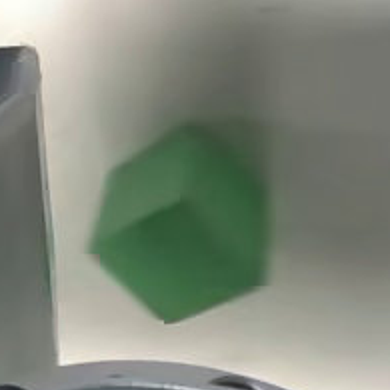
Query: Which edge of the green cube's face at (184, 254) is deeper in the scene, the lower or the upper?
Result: Lower
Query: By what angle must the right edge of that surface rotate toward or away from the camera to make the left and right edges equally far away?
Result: Turn it 8° away from the camera
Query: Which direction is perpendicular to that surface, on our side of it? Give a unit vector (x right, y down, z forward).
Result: x=-0.09, y=0.61, z=-0.78
